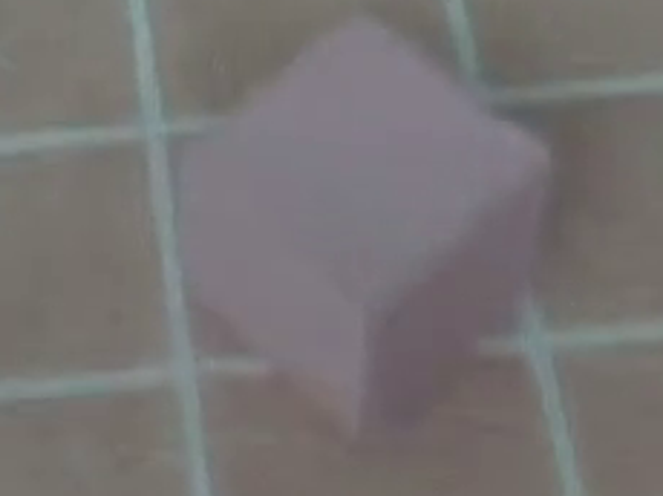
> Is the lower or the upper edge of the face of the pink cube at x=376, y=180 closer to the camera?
The lower edge.
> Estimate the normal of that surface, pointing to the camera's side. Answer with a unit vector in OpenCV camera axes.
(0.04, -0.50, -0.86)
